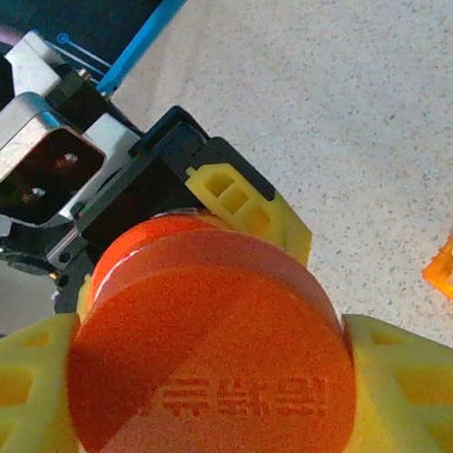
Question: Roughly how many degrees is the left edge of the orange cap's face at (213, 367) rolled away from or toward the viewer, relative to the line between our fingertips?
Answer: 0 degrees

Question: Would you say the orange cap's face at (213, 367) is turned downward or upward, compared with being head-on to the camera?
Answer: downward

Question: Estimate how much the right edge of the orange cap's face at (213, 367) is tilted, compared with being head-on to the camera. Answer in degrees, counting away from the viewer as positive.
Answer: 0

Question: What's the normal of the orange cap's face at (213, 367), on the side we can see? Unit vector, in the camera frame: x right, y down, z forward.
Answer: (0.02, 0.18, -0.98)

